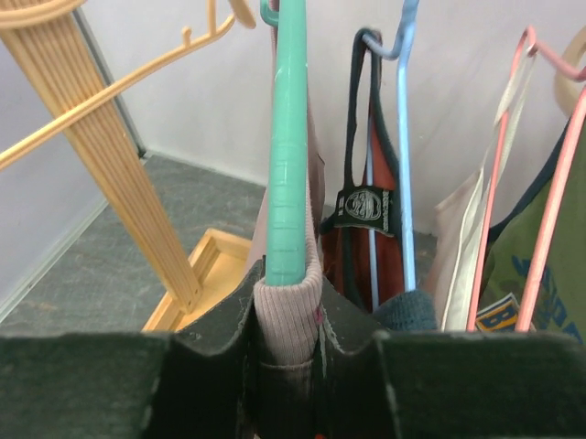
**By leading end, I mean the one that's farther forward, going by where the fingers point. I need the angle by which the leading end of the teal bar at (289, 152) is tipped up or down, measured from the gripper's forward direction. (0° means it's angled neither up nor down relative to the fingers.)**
21 degrees up

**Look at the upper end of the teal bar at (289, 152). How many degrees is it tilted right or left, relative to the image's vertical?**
2 degrees right

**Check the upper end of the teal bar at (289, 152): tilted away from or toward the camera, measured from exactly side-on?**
away

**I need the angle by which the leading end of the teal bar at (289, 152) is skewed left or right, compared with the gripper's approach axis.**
2 degrees right

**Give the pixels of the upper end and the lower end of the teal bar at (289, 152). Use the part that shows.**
(294, 0) and (285, 286)

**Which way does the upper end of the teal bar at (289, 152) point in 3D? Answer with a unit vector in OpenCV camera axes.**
x=0.02, y=-0.94, z=0.33

